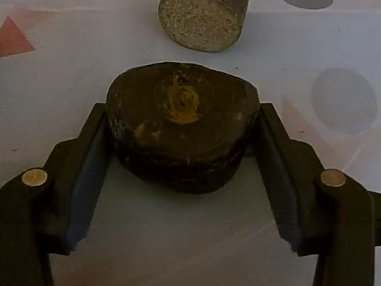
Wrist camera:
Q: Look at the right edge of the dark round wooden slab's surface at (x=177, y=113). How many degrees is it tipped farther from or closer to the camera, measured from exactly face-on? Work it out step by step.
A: Normal (right, down, forward): [0.03, -0.46, -0.89]
Result: 0°.
